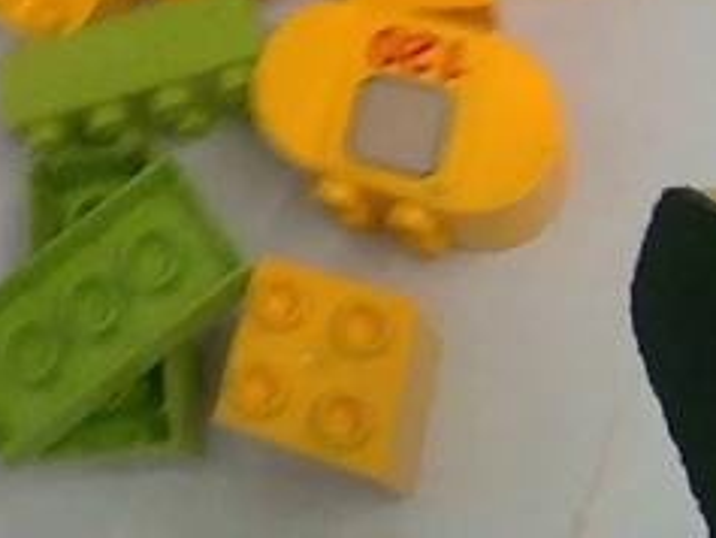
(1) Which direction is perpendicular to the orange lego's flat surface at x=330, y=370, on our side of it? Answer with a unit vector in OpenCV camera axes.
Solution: x=-0.15, y=-0.14, z=-0.98
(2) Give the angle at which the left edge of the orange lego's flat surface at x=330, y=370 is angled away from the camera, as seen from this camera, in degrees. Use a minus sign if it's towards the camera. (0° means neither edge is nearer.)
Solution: 10
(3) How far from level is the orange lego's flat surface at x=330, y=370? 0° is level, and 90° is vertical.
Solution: 4°
